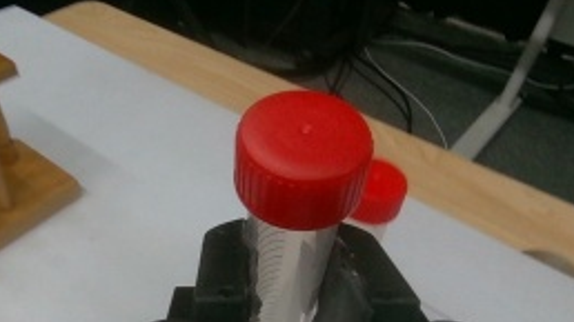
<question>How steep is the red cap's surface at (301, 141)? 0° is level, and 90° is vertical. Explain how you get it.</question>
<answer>Normal (right, down, forward): x=0.11, y=-0.67, z=-0.73
Up: x=0.11, y=-0.77, z=-0.63
Result: 8 deg</answer>
